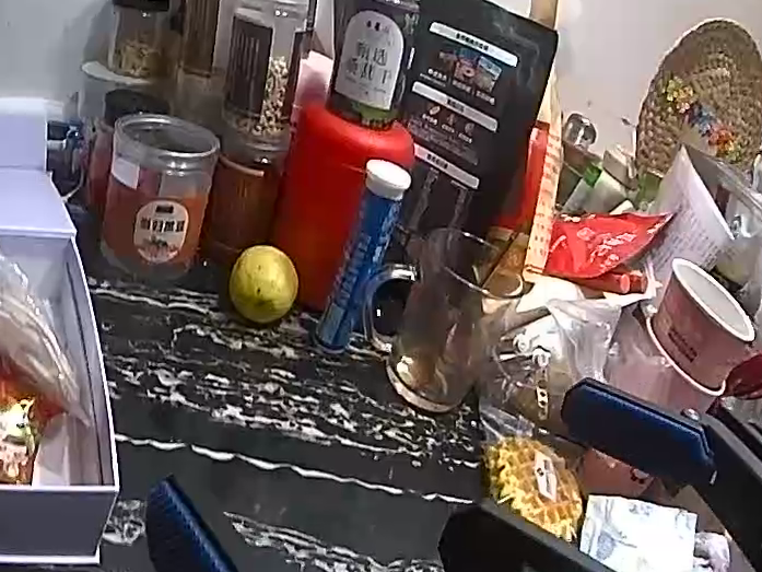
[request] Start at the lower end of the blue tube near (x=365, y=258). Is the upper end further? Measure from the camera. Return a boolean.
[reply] False
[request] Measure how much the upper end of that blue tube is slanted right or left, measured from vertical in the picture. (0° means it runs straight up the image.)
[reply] 18 degrees right
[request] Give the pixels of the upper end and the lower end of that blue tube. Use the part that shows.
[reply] (x=392, y=162) and (x=332, y=352)
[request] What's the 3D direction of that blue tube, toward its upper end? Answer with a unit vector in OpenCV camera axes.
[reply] [0.33, -0.82, -0.47]
